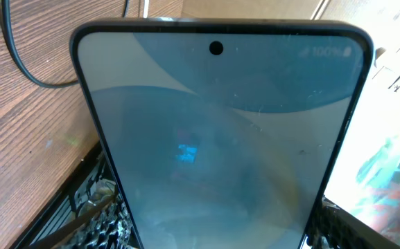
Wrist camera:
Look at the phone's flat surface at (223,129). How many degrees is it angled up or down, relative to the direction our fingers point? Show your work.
Normal (right, down, forward): (-0.13, 0.47, -0.87)
Fingers: (0.09, -0.44, 0.89)
Result: 2° down
